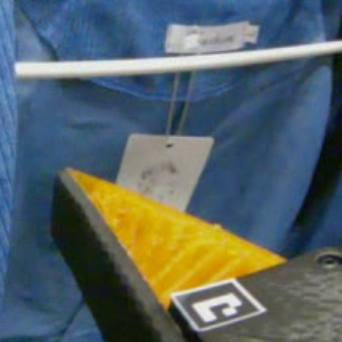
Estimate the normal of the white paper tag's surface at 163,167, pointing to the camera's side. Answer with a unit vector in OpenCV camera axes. [0.26, 0.60, -0.75]
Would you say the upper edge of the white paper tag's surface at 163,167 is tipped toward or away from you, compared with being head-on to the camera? toward
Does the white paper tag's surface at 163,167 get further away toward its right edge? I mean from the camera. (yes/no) yes
